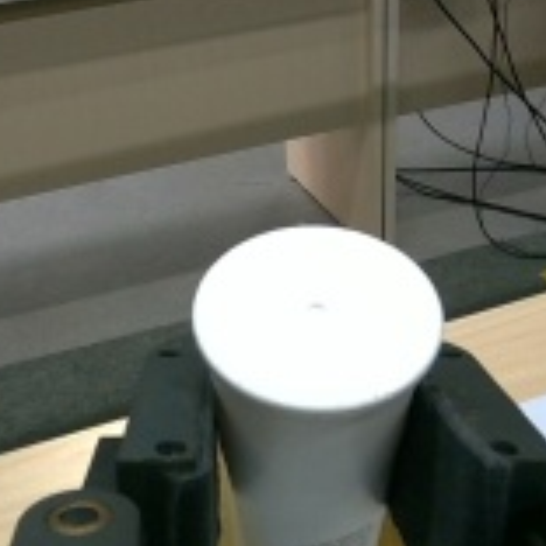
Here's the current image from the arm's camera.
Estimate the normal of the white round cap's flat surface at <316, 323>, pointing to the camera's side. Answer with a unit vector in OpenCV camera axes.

(0.01, -0.67, -0.74)

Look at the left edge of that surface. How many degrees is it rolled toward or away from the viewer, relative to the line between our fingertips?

1 deg away.

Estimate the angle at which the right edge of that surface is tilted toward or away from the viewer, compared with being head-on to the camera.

4 deg away.

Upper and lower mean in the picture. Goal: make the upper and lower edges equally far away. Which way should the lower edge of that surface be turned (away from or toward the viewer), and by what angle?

Turn it 38 deg away from the viewer.

